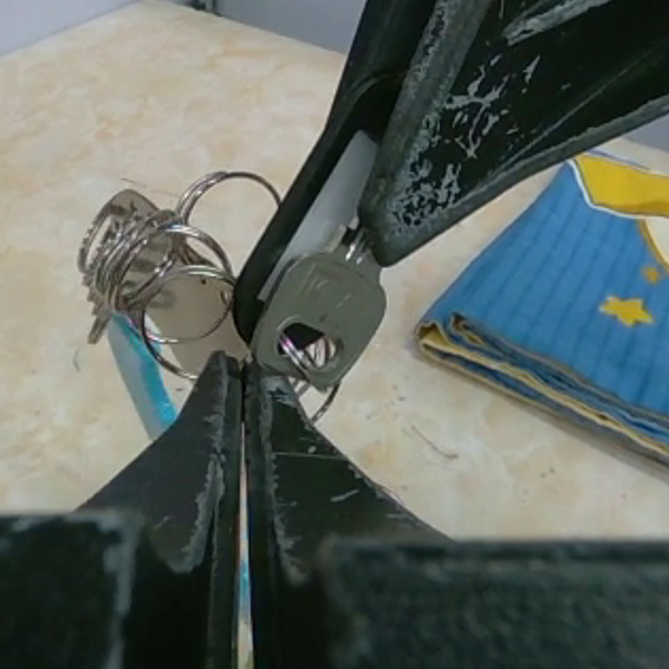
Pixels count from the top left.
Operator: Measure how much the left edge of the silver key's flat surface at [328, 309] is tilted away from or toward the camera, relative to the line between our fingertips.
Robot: Toward the camera by 29°
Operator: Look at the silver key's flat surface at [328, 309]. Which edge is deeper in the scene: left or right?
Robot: The right edge
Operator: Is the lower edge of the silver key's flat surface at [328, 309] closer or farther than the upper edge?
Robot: Farther
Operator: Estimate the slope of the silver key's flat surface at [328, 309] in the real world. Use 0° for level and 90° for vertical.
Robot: 83°
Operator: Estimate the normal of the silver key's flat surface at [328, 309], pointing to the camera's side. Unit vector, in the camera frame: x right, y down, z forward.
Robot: (0.56, 0.49, -0.67)
